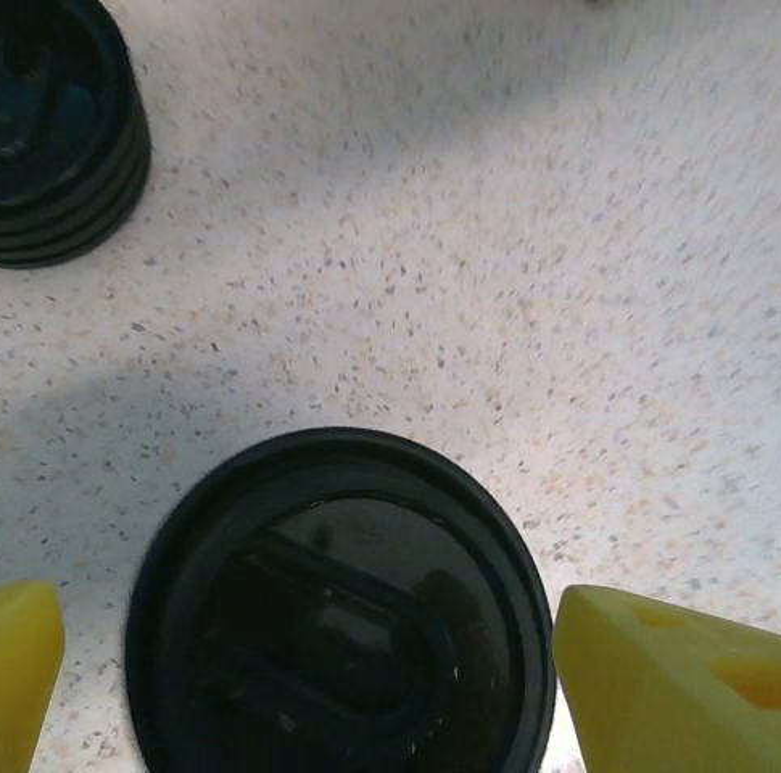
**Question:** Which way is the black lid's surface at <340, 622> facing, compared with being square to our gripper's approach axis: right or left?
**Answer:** Right

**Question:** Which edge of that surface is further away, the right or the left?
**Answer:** Right

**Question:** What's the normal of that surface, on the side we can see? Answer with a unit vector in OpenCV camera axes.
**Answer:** x=0.24, y=-0.29, z=-0.93

